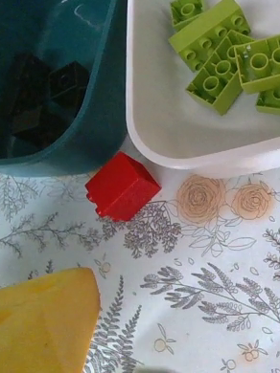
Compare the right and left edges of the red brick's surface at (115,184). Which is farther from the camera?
Left
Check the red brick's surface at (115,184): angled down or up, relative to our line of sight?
Up
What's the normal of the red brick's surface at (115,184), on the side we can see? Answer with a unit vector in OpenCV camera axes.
x=-0.54, y=-0.26, z=-0.80
